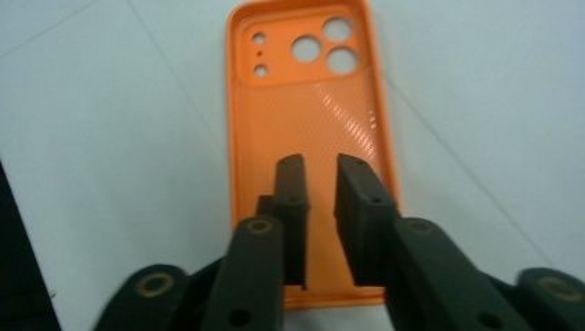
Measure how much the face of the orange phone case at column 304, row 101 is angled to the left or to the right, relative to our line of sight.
3° left.
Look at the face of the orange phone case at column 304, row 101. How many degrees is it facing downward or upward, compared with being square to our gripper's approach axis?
31° up.
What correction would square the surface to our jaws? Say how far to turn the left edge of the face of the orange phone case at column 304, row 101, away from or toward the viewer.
Turn it 5° toward the viewer.
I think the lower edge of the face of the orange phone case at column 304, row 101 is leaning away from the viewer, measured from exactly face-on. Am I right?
No.
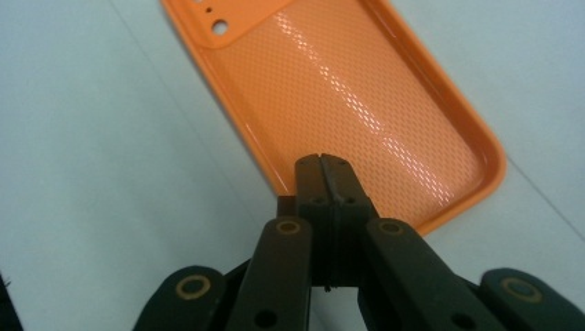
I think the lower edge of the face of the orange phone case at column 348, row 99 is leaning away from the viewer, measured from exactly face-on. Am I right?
No.
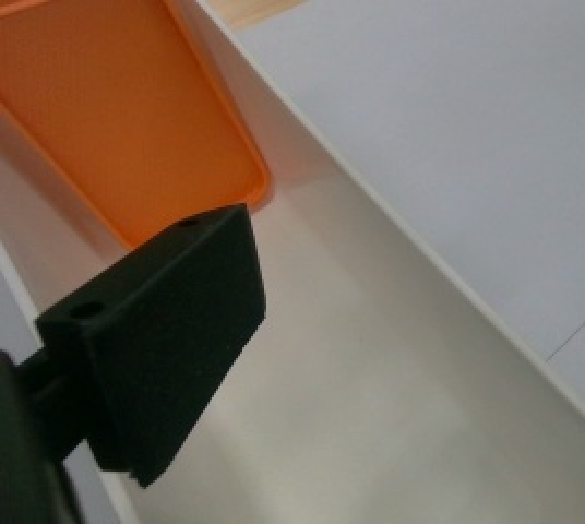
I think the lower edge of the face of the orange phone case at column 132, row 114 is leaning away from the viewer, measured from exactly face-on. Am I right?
Yes.
